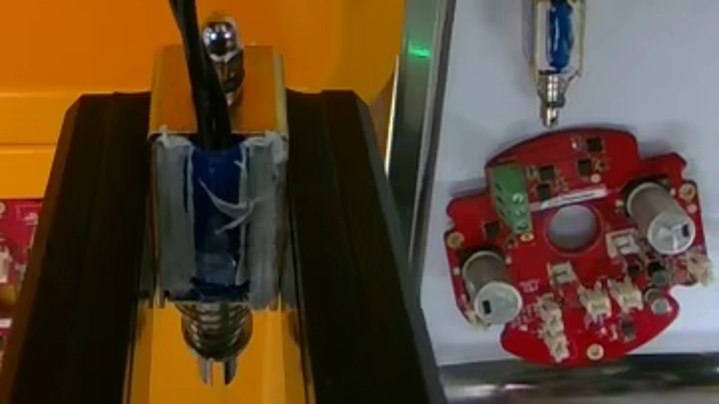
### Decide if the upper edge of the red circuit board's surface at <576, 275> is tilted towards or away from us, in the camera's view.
towards us

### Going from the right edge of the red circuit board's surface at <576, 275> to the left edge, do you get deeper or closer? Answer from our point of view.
closer

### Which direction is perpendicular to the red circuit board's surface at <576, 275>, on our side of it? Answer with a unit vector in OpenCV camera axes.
[0.17, 0.57, -0.81]

